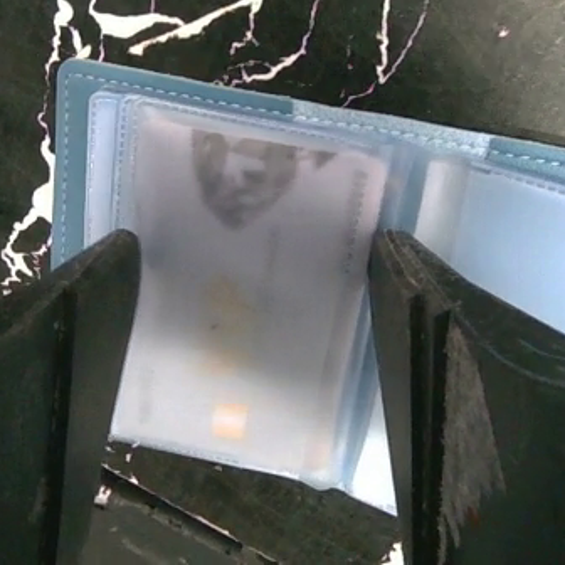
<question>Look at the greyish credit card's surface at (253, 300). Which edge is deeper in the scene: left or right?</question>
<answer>Left.</answer>
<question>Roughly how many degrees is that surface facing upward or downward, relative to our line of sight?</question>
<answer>30° down.</answer>
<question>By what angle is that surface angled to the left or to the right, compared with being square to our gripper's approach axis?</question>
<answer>14° left.</answer>
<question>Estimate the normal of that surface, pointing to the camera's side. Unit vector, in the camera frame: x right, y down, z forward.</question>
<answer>(-0.19, 0.47, -0.86)</answer>
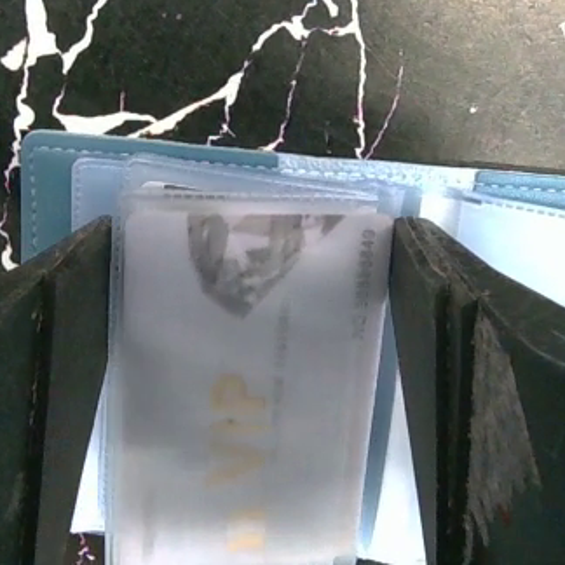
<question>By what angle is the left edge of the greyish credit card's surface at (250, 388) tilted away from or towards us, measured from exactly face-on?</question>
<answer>2° towards.</answer>
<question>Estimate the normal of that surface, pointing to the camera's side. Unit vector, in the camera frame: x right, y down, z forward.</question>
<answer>(0.07, 0.37, -0.93)</answer>
